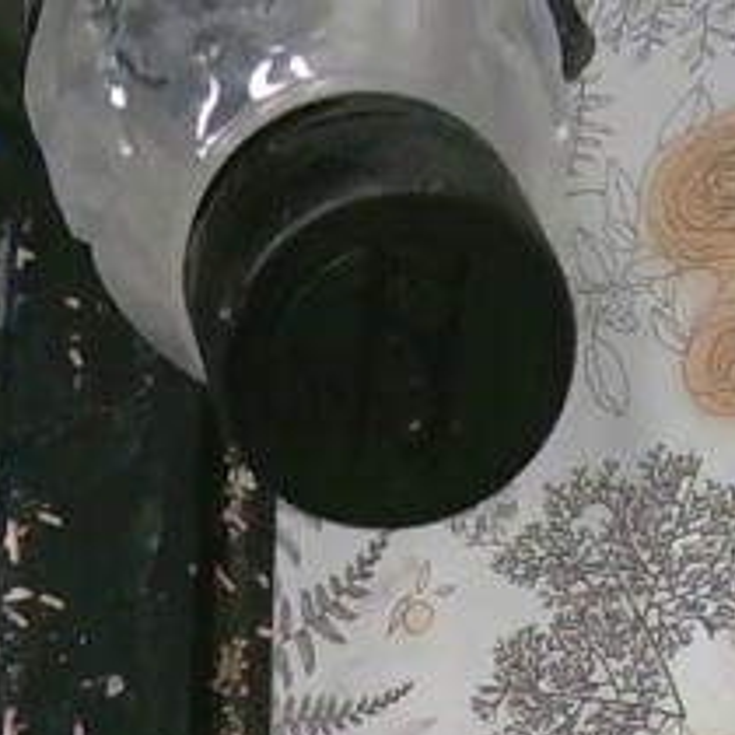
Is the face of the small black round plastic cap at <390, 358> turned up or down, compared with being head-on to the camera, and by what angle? down by 19 deg
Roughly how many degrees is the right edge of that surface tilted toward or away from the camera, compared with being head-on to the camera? away by 7 deg
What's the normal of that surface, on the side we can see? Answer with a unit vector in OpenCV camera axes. [0.10, 0.33, -0.94]
